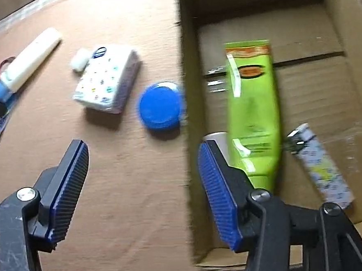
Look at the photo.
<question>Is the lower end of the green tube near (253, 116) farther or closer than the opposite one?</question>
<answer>Closer.</answer>
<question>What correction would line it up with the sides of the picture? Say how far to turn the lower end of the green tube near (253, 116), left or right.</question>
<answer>Turn it 4° left.</answer>
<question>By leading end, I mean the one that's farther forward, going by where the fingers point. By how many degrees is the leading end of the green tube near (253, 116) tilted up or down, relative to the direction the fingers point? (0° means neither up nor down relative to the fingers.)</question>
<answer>42° up.</answer>
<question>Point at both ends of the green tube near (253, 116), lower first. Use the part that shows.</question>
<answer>(256, 192) and (244, 40)</answer>
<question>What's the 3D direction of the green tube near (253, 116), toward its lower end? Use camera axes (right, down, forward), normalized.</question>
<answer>x=-0.07, y=0.93, z=-0.36</answer>
